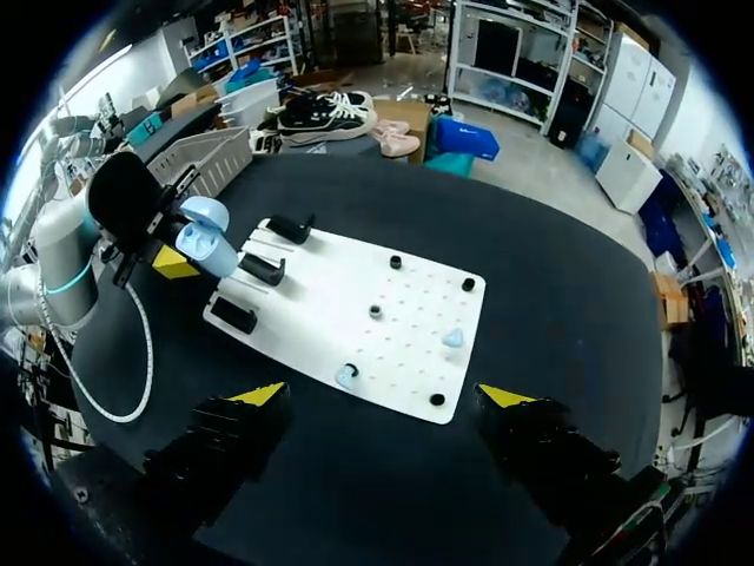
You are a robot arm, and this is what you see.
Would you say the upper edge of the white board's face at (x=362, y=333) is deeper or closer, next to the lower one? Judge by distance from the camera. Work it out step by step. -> Normal (right, down, forward): (-0.04, -0.49, -0.87)
Result: Deeper
